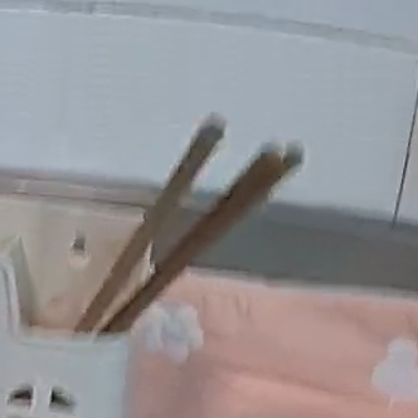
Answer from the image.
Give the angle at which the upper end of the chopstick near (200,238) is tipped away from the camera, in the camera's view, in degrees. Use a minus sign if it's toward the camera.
-42
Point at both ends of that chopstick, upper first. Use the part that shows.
(294,141) and (106,335)
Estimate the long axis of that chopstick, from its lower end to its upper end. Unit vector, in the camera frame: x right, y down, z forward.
(0.53, -0.57, -0.62)
